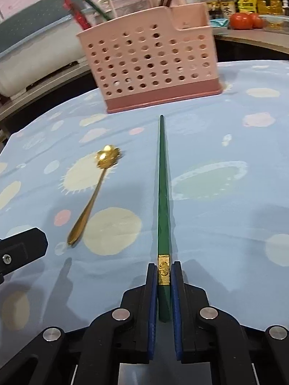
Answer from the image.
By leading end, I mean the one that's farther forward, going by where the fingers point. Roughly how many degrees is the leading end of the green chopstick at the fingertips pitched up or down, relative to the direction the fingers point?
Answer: 33° up
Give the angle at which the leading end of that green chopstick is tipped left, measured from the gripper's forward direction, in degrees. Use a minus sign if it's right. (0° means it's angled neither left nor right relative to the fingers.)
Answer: 1
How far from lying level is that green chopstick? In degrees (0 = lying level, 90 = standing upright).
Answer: 3°
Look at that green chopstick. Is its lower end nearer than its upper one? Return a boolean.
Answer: True
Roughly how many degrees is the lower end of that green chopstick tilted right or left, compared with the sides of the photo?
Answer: 1° right
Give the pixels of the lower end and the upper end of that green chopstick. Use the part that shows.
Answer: <165, 321> and <162, 115>
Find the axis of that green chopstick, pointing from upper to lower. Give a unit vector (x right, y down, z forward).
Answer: x=-0.05, y=0.67, z=-0.74
